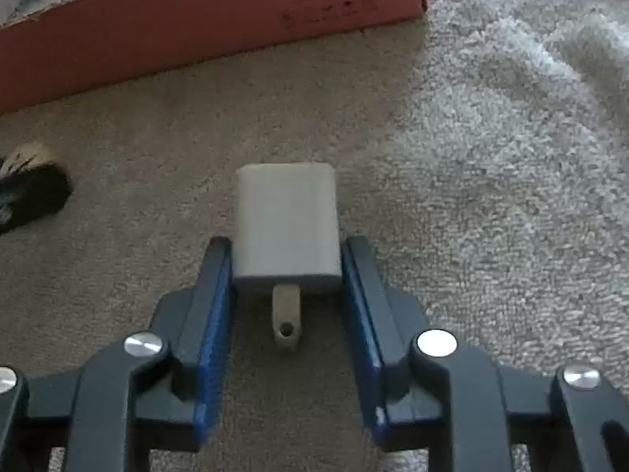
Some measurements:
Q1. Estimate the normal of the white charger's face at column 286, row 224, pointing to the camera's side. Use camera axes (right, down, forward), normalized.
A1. [-0.11, -0.30, -0.95]

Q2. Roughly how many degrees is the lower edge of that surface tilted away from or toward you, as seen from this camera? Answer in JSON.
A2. {"direction": "toward", "degrees": 19}

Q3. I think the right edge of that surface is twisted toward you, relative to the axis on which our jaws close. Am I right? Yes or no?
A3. Yes

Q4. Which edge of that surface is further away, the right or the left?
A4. The left edge

